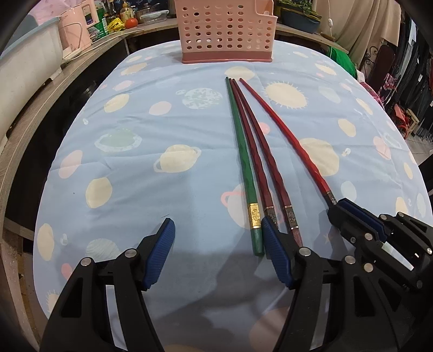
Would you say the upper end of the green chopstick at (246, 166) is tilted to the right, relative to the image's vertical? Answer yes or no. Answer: no
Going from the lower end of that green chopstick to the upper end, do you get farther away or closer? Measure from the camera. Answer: farther away
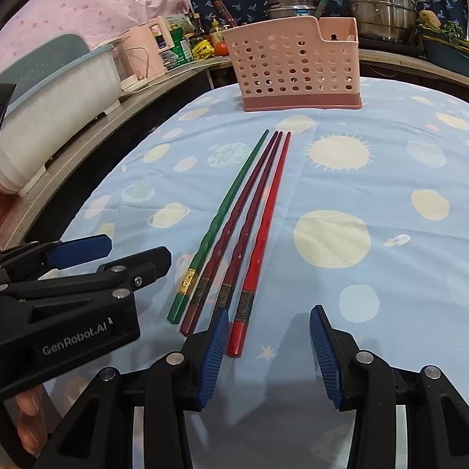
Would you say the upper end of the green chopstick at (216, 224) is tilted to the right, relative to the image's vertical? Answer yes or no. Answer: yes
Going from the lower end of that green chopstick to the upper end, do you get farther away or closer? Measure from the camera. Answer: farther away
